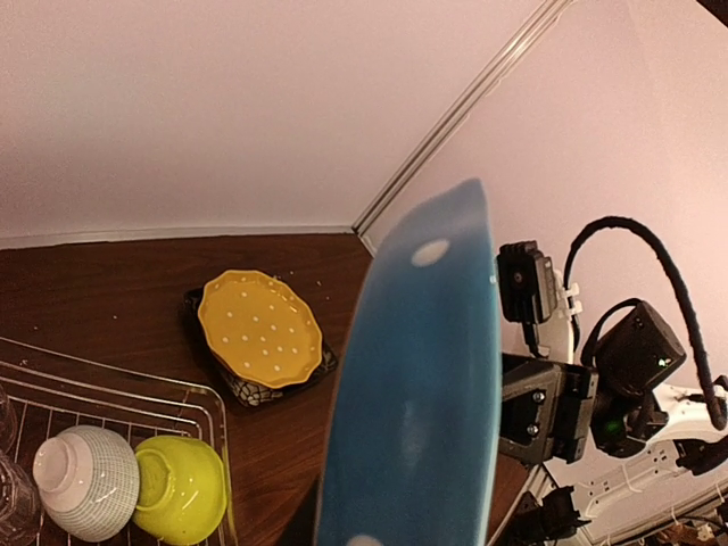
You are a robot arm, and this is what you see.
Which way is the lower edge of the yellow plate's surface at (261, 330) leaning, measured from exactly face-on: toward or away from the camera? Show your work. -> Normal (right, down, forward): [0.59, -0.62, -0.52]
Result: toward the camera
